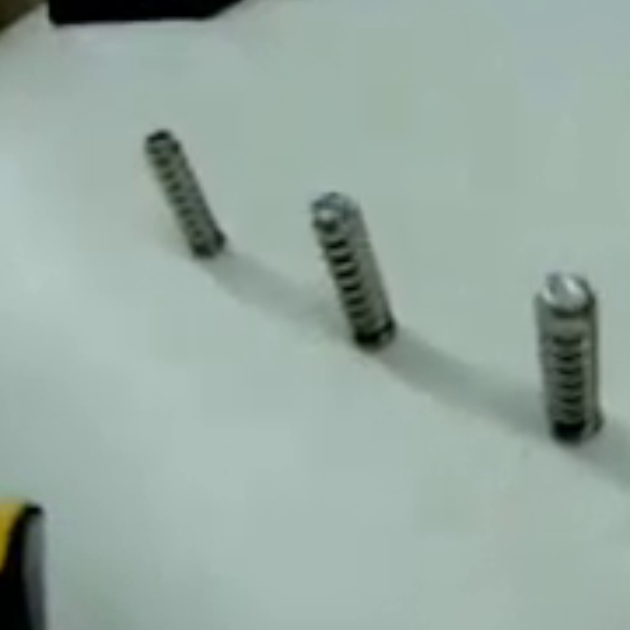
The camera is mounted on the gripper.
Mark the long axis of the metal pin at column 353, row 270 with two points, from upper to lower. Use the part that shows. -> column 327, row 194 and column 380, row 346
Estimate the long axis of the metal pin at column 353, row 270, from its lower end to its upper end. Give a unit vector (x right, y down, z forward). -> [-0.28, -0.68, -0.67]
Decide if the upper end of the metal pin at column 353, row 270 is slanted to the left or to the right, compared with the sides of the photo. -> to the left
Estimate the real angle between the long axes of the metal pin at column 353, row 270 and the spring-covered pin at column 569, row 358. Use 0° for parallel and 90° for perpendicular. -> 1 deg
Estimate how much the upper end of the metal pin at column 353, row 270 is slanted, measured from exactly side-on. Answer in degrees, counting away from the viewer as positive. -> -41
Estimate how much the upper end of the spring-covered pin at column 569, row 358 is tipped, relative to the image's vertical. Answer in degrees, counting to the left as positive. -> 3
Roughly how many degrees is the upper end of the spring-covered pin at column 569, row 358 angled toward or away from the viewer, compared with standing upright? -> away from the viewer by 1 deg
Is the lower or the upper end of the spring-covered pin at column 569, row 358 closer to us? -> the upper end
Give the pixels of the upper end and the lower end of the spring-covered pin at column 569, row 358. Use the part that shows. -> column 563, row 273 and column 573, row 442
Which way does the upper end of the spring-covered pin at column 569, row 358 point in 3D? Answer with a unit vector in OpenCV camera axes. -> [-0.27, -0.69, -0.67]
